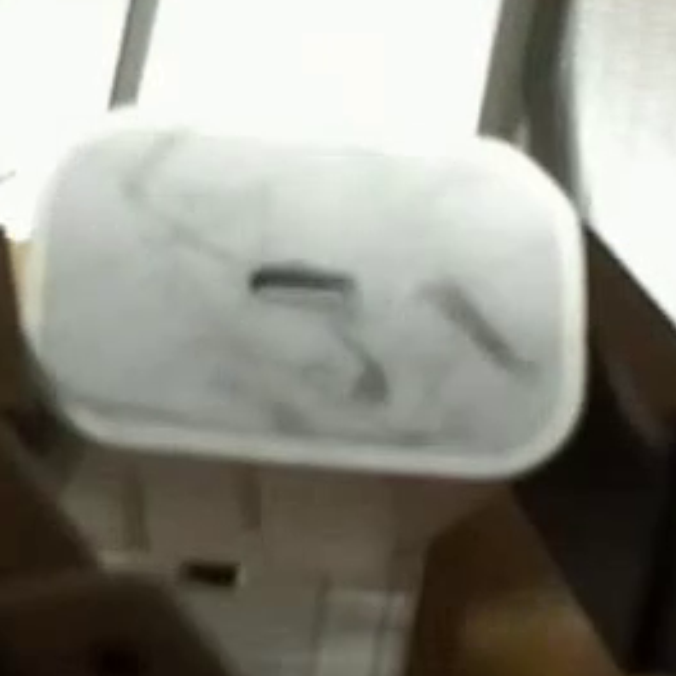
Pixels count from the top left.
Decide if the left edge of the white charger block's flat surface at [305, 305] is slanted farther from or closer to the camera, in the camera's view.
Closer to the camera.

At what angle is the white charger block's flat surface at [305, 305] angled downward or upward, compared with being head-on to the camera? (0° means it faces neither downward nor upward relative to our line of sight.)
17 deg upward.

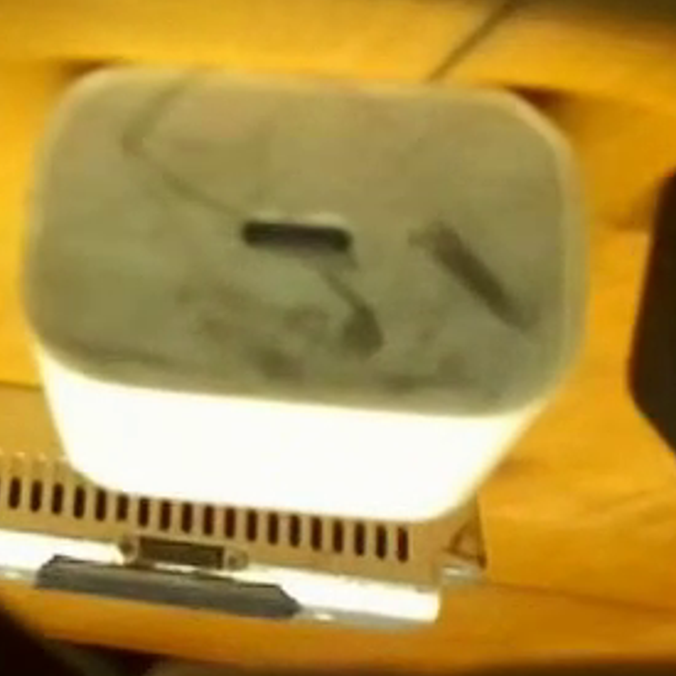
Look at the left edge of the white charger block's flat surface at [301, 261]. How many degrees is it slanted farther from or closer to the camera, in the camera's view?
3 deg closer to the camera.

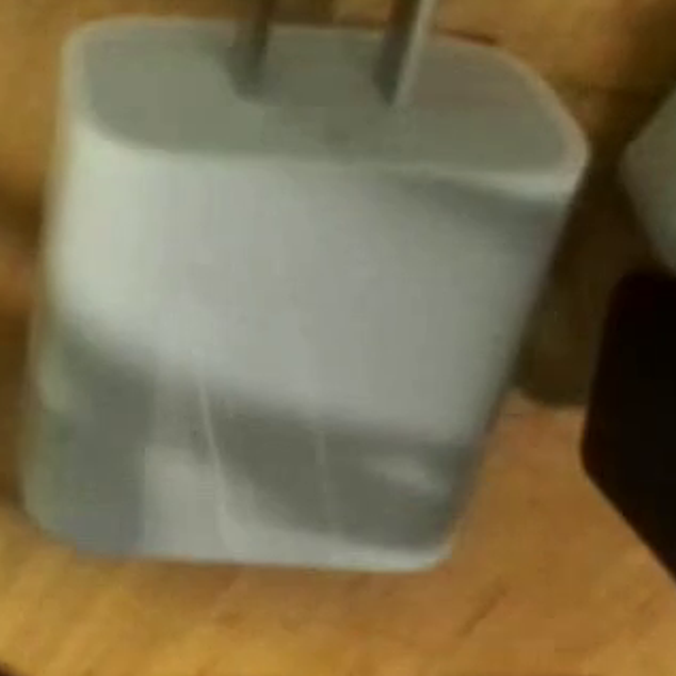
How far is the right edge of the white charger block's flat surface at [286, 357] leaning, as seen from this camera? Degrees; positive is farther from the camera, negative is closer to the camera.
11

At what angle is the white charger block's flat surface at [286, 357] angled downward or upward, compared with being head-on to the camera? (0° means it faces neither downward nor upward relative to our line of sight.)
33 deg downward.

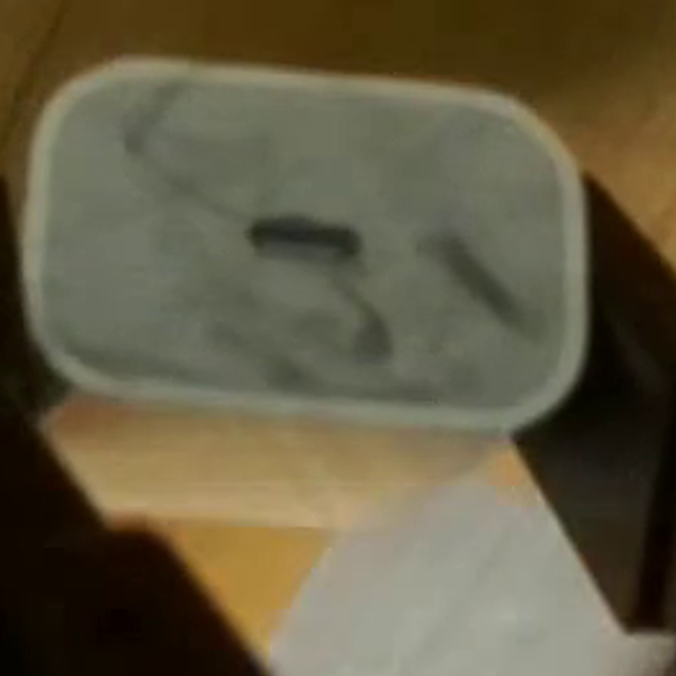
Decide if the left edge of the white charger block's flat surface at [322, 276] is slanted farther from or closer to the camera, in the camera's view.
Closer to the camera.

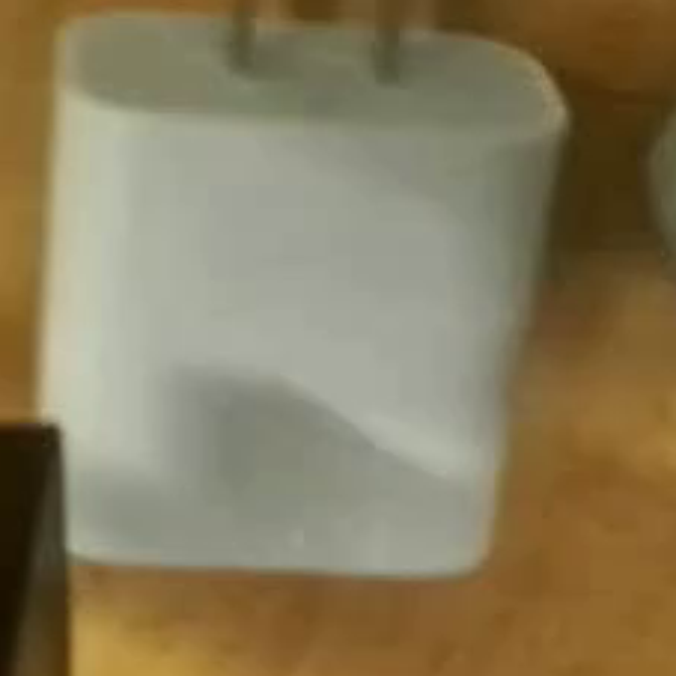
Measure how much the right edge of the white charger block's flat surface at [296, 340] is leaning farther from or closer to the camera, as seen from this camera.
4 deg farther from the camera.

